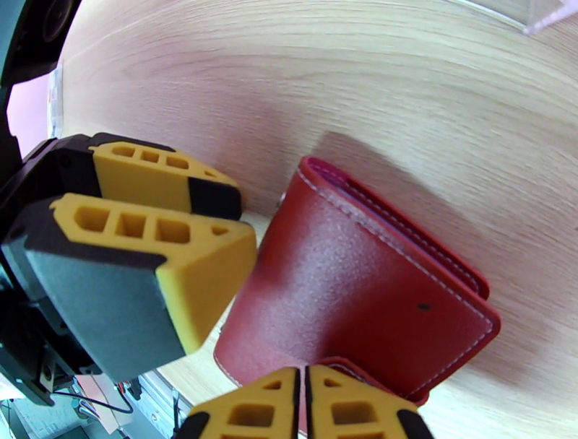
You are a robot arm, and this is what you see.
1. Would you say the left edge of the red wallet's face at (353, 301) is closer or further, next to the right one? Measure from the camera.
further
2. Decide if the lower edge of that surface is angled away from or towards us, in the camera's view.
away
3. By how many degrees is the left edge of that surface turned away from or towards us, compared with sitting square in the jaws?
away by 28°
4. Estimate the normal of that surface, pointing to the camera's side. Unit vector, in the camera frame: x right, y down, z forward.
[-0.49, 0.15, -0.86]
